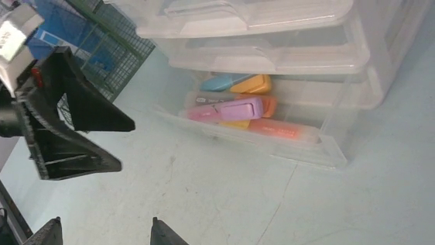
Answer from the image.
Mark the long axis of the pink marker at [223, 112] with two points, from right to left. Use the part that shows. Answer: [263, 108] and [185, 116]
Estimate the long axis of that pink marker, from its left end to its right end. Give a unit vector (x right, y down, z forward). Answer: x=0.75, y=-0.04, z=-0.66
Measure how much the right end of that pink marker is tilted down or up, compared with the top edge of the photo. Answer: Up by 6 deg.
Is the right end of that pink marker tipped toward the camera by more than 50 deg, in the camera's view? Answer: No.
